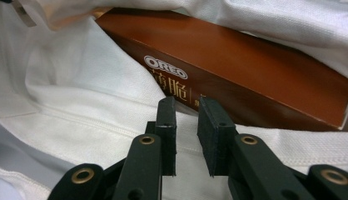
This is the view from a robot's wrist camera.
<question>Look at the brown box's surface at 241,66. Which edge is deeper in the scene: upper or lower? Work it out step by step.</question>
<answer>Normal (right, down, forward): [-0.07, -0.56, -0.82]
Result: upper</answer>
